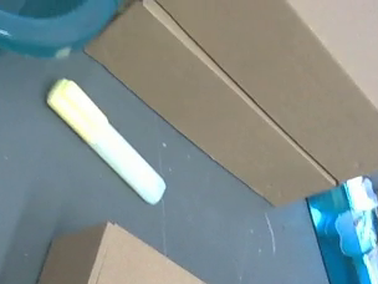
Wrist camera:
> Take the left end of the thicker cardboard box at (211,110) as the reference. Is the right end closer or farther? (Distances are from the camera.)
Farther
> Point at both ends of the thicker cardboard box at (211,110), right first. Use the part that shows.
(314,203) and (107,18)
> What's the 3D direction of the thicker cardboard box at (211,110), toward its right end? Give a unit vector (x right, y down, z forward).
x=0.65, y=0.54, z=0.54
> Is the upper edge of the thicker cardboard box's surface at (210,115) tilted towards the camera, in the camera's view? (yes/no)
Yes
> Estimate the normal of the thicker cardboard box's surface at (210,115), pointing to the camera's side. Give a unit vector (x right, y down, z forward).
x=-0.09, y=0.76, z=-0.65
